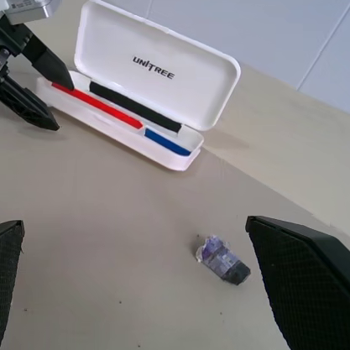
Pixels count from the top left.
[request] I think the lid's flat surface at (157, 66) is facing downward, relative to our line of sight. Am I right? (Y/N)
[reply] Y
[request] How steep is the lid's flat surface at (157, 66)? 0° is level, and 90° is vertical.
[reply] 87 degrees
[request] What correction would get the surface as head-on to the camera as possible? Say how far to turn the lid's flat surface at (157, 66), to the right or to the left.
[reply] turn it 18 degrees right
